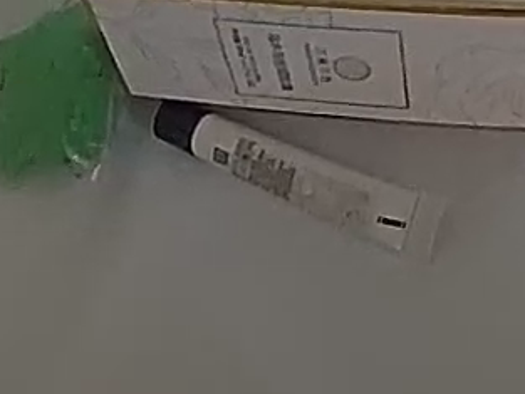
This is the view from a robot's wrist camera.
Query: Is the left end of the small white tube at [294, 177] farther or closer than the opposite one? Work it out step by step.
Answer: Ends: left [152, 109]; right [438, 240]
Axis, right to left (right, down, forward): [-0.86, -0.42, 0.29]
Result: Farther
